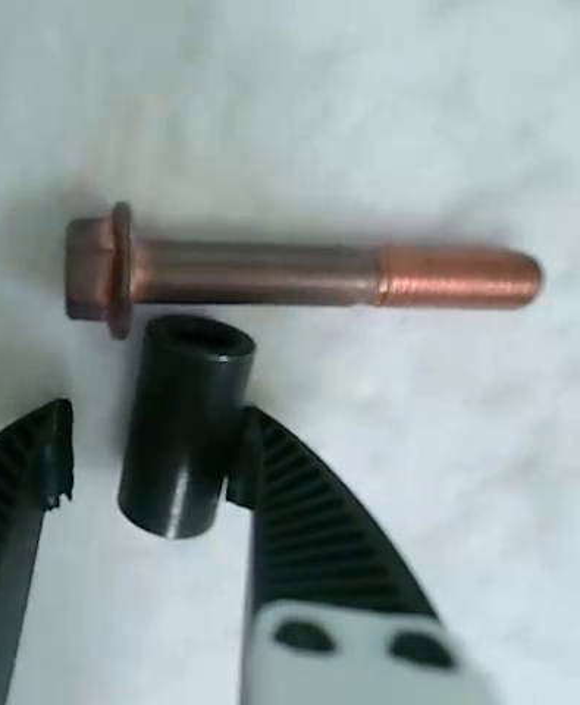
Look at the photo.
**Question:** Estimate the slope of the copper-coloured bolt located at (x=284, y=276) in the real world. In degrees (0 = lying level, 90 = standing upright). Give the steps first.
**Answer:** Ends: right (x=542, y=281); left (x=65, y=271)
Axis, left to right (right, down, forward): x=0.96, y=0.02, z=0.26
Up: x=0.17, y=0.34, z=-0.93
Result: 4 degrees

